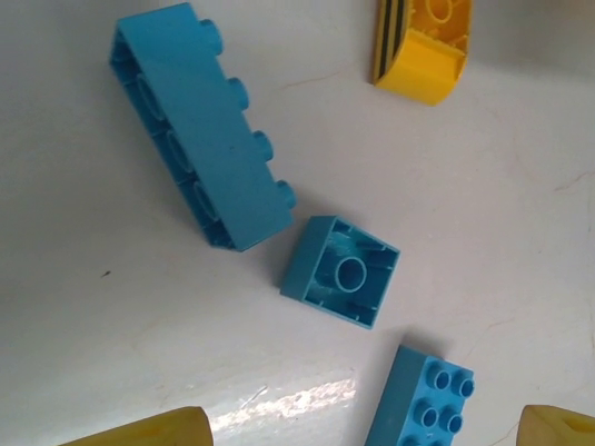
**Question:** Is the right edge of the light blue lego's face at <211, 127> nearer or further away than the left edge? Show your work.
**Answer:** Normal (right, down, forward): [0.41, 0.01, -0.91]
Result: further away

